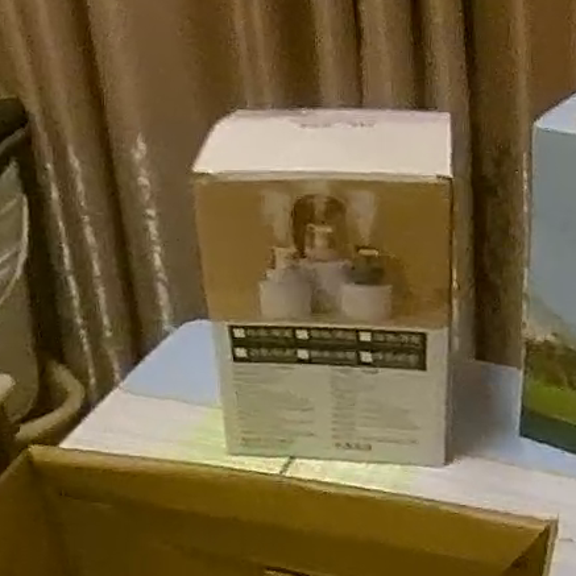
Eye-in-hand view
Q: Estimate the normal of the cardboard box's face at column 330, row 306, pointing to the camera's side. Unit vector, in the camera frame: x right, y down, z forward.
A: (-0.15, 0.43, -0.89)
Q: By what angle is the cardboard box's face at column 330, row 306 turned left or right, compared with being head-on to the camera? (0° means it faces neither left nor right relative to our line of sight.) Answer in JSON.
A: {"direction": "left", "degrees": 8}
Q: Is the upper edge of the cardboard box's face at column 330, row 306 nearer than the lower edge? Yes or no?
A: Yes
